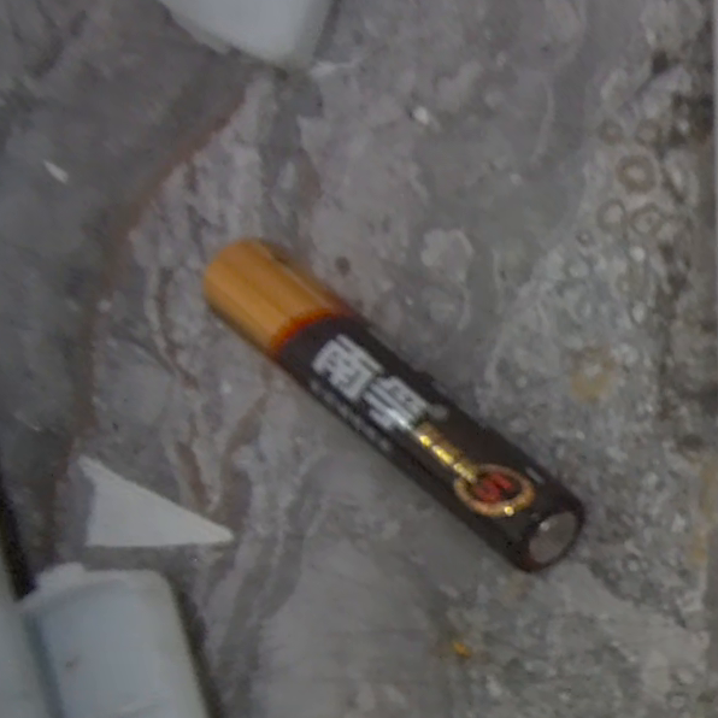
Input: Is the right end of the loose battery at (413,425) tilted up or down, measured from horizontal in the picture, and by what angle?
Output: down by 40 deg
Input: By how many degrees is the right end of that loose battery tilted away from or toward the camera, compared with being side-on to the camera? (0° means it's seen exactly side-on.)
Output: toward the camera by 36 deg
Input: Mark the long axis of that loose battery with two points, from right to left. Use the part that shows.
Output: (568,555) and (213,258)
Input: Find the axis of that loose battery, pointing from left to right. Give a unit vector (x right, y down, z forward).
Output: [0.59, 0.52, -0.62]
